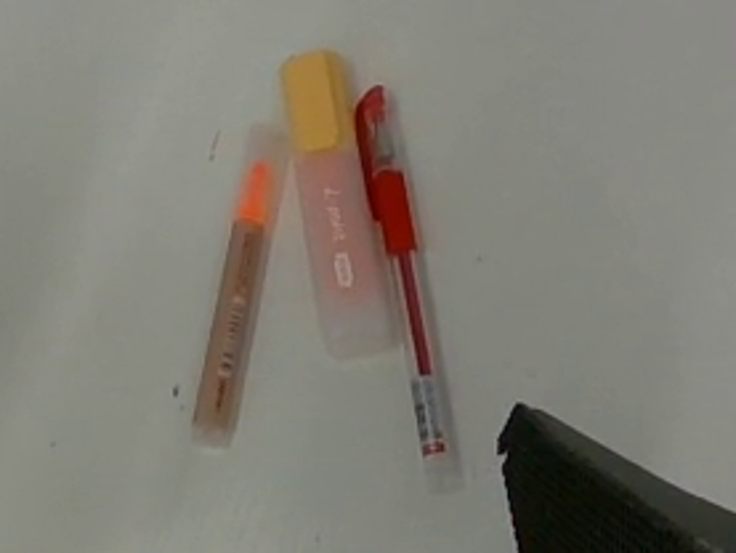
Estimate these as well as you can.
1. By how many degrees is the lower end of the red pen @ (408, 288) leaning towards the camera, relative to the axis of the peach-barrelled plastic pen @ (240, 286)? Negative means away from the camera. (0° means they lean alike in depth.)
0
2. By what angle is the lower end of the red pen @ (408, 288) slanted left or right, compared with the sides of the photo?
Right by 11°
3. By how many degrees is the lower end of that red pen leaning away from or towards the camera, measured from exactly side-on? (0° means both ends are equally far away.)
Towards by 21°
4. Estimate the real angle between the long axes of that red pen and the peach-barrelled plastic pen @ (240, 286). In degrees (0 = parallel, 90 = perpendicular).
17°
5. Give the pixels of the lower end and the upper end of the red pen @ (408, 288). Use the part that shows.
(448, 490) and (368, 88)
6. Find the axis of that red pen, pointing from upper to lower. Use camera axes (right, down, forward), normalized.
(0.17, 0.92, -0.36)
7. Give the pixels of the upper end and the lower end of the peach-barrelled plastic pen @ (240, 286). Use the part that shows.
(269, 126) and (210, 445)
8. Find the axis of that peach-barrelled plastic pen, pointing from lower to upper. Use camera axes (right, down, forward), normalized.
(0.13, -0.93, 0.36)
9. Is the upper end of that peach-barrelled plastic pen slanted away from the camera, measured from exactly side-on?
Yes
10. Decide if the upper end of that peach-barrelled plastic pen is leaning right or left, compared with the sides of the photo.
Right
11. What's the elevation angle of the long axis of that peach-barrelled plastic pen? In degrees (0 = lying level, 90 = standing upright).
0°
